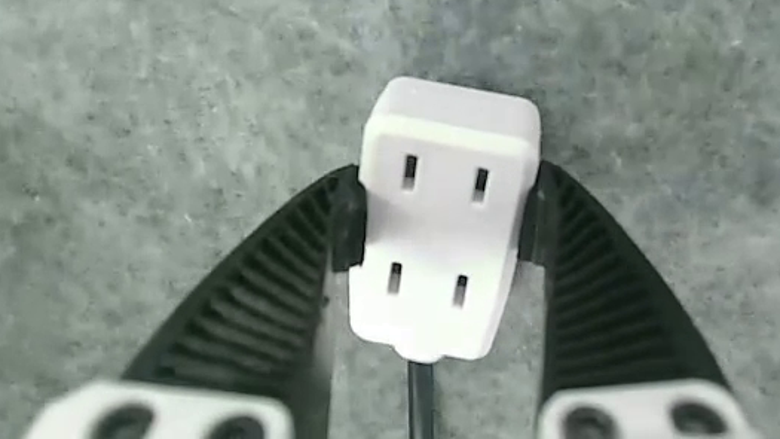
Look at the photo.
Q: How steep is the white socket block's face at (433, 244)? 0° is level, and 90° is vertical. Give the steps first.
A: Normal (right, down, forward): (-0.20, 0.57, -0.79)
Up: (-0.18, 0.45, -0.88)
Result: 9 degrees.
